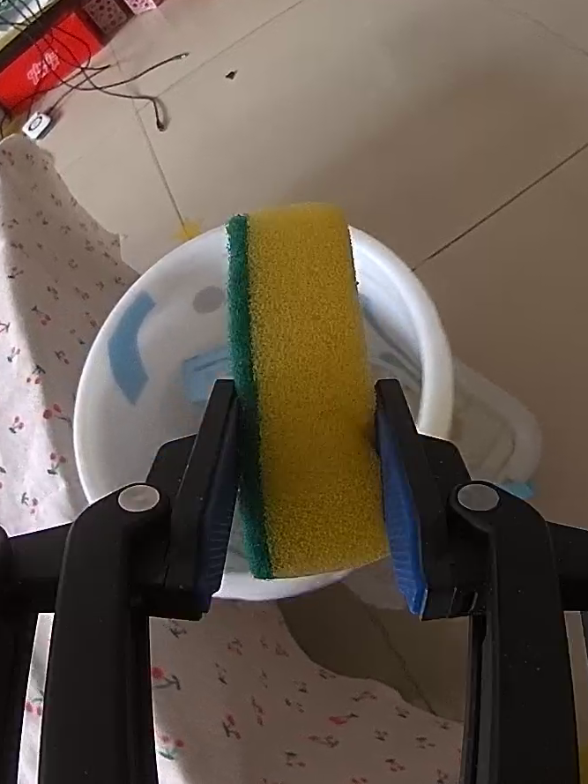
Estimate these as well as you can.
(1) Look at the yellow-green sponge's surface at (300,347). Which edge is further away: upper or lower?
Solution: upper
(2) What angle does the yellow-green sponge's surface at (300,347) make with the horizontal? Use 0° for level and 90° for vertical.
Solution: 22 degrees
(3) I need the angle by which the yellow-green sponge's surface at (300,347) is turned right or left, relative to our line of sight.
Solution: 0 degrees
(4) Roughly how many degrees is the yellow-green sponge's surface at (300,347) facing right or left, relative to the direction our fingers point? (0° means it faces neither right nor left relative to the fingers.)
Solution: 1 degree right
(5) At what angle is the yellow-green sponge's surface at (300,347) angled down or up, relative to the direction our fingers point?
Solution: 44 degrees up
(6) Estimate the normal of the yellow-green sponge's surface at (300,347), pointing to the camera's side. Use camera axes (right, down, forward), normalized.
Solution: x=-0.01, y=-0.25, z=-0.97
